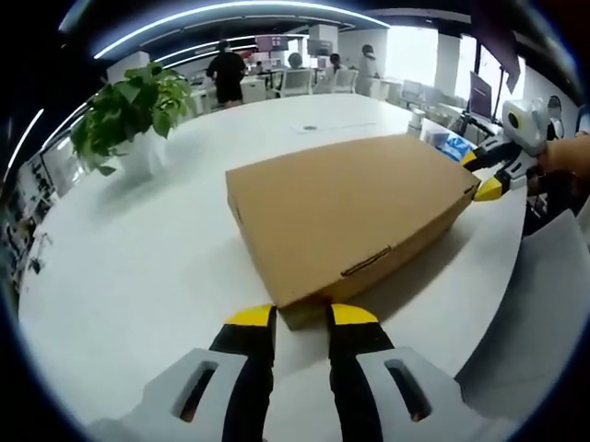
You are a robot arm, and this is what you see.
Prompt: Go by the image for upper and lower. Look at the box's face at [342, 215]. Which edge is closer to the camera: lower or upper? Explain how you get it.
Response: Normal (right, down, forward): [-0.04, -0.67, -0.74]
Result: lower

